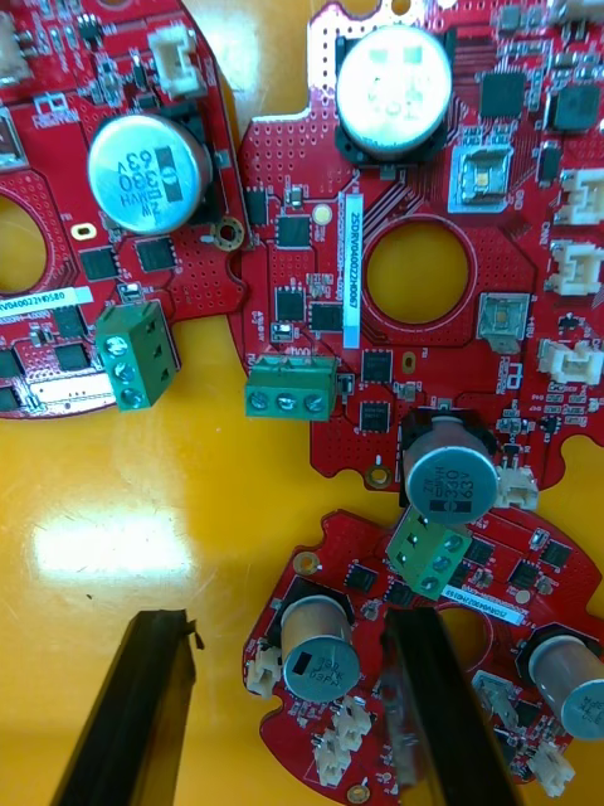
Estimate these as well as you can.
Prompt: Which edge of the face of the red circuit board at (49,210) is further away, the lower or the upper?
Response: Lower

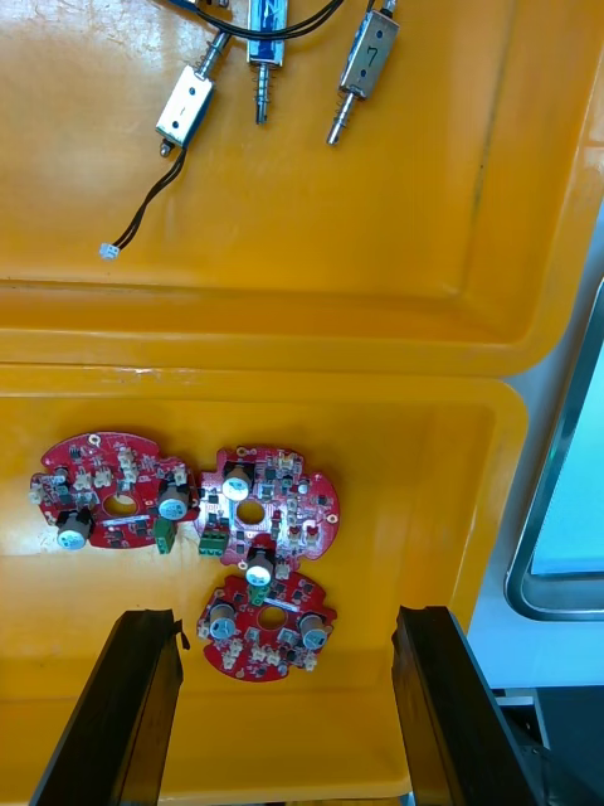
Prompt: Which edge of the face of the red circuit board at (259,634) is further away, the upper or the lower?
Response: Lower

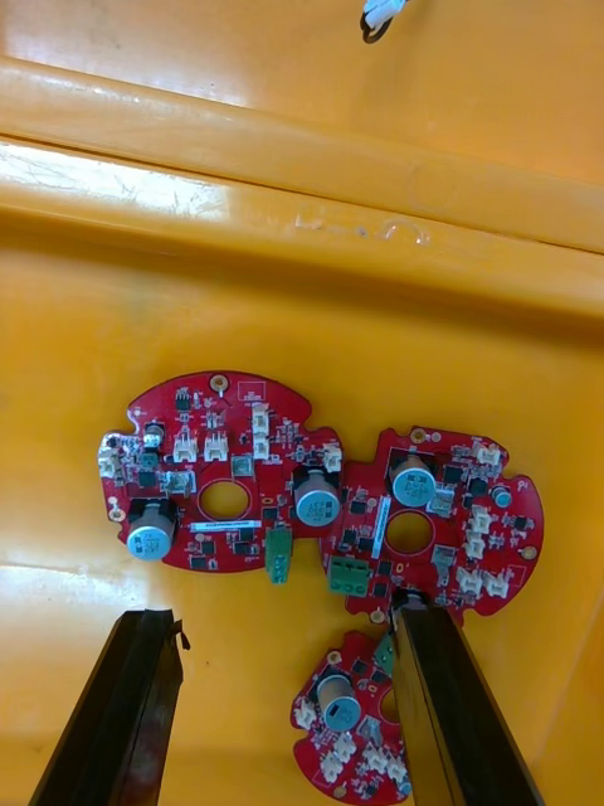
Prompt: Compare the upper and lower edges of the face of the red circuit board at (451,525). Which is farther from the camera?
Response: Lower

